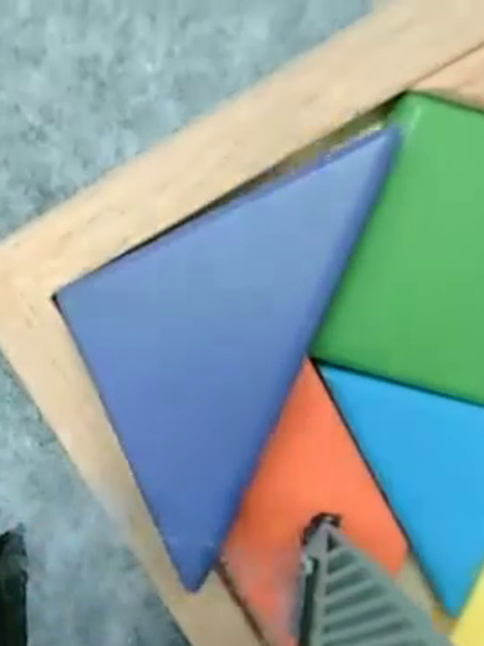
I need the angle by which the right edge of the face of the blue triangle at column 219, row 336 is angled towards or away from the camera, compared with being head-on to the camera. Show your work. Normal (right, down, forward): (0.10, 0.19, -0.98)
Result: Away from the camera by 4°
